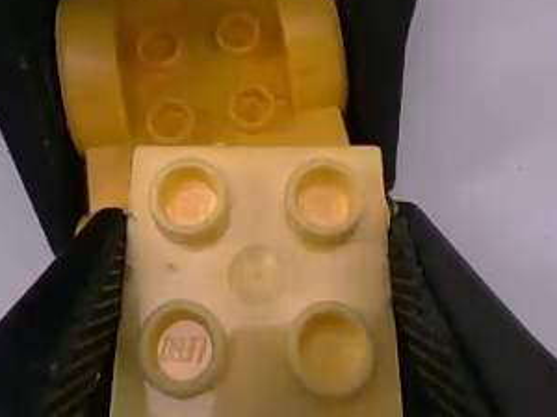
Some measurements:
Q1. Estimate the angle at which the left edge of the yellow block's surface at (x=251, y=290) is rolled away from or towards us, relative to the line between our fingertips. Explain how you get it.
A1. Normal (right, down, forward): (0.05, -0.19, -0.98)
Line between the fingertips: (1.00, -0.01, 0.02)
Result: Towards by 2°.

